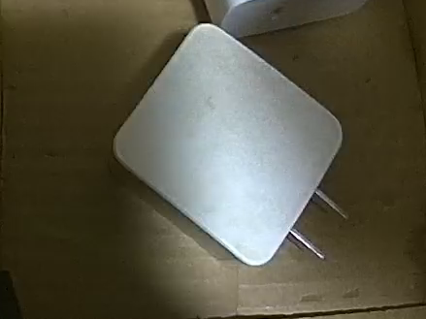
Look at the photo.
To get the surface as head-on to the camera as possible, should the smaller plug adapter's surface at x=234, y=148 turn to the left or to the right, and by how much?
Turn it 15° left.
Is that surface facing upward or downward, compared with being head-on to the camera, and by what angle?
11° up.
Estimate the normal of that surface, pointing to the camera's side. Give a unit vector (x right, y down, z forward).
(0.21, -0.17, -0.96)
